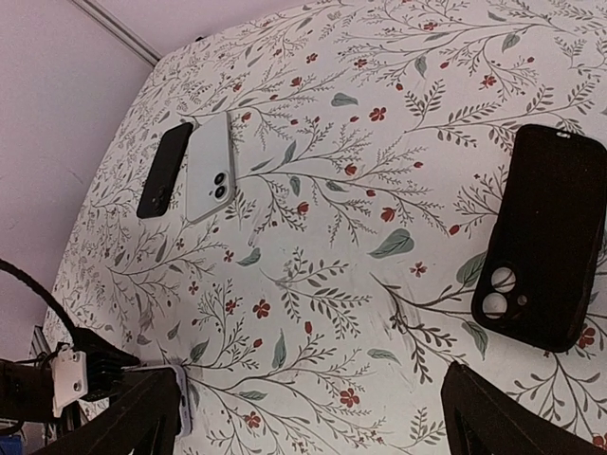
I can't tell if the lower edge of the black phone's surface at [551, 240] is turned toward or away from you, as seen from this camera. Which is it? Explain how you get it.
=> Normal (right, down, forward): (-0.50, -0.34, -0.79)
Result: Toward.
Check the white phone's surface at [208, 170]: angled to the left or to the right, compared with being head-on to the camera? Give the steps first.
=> Normal (right, down, forward): (-0.50, -0.33, -0.80)
Result: Left.
